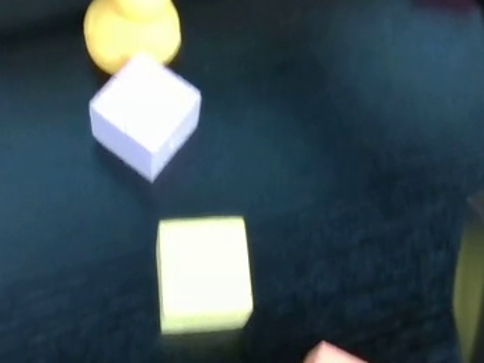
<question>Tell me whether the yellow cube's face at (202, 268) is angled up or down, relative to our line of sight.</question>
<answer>up</answer>
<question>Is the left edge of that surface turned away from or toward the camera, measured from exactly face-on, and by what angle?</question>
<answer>toward by 2°</answer>
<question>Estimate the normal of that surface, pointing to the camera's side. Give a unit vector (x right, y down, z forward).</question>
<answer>[0.08, -0.27, -0.96]</answer>
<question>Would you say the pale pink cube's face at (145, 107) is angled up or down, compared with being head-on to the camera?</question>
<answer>up</answer>
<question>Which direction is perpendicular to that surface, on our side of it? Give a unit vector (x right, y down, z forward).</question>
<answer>[0.10, -0.35, -0.93]</answer>
